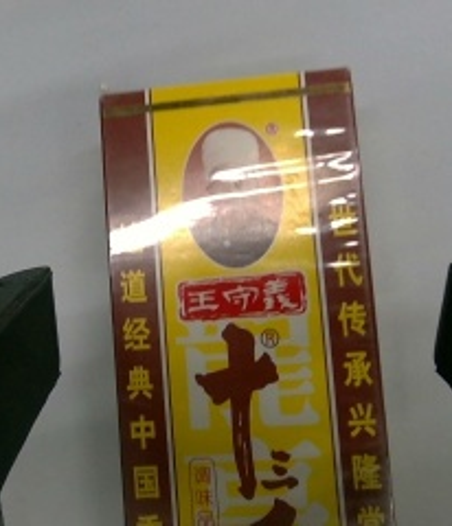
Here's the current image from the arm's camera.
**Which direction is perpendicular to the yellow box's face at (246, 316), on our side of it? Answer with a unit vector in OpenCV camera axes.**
[-0.04, -0.08, -1.00]

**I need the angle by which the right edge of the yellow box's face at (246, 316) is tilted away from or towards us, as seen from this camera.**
0°

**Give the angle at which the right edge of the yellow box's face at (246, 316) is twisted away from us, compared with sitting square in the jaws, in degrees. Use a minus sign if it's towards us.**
-6

